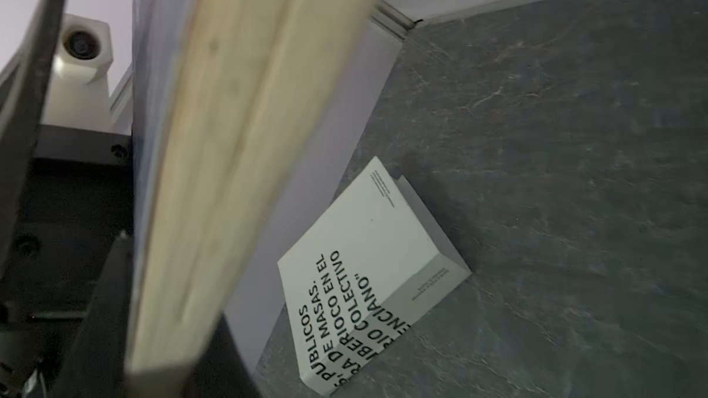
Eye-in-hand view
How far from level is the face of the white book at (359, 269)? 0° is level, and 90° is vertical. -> 2°.
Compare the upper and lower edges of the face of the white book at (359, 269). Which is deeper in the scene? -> The upper edge.
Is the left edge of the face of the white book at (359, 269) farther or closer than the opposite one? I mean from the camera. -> Farther.
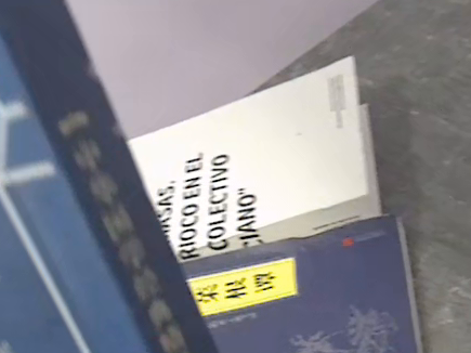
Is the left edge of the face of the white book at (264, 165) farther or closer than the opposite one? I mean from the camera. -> Farther.
